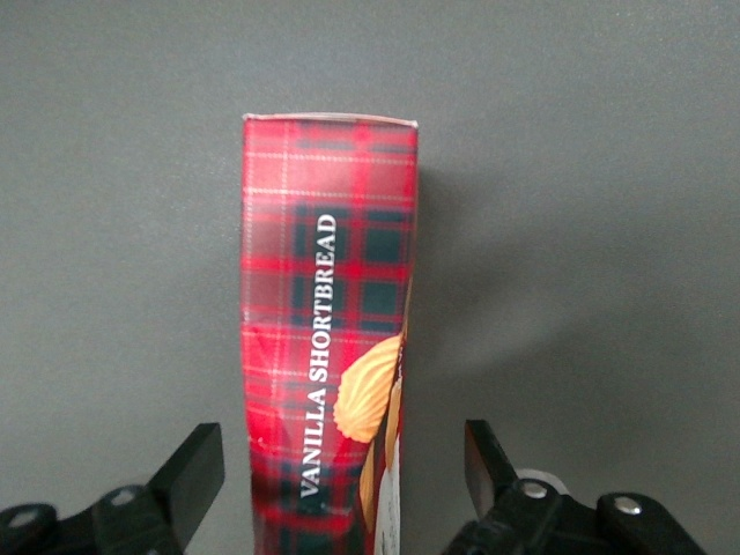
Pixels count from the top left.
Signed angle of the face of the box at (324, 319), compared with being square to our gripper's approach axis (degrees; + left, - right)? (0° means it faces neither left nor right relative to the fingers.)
0
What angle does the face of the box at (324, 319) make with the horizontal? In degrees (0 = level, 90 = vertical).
3 degrees
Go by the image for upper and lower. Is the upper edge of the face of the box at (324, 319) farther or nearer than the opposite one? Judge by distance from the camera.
Nearer
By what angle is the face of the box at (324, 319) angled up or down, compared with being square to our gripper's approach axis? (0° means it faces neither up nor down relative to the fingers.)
2 degrees up
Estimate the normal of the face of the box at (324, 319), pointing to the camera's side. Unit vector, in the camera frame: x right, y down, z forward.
(-0.01, 0.12, -0.99)
